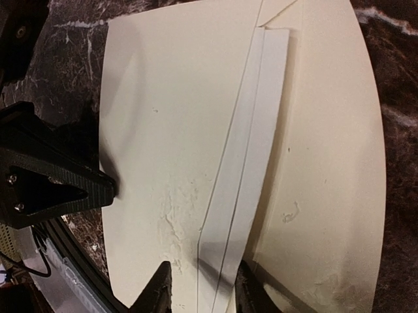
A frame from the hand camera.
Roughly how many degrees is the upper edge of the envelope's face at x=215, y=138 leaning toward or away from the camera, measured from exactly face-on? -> Toward by 5°.
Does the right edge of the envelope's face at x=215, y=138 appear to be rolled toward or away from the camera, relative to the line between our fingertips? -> Toward.
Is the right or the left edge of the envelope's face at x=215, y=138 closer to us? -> Right.
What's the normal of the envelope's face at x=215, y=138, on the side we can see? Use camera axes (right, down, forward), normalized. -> (-0.49, 0.15, -0.86)
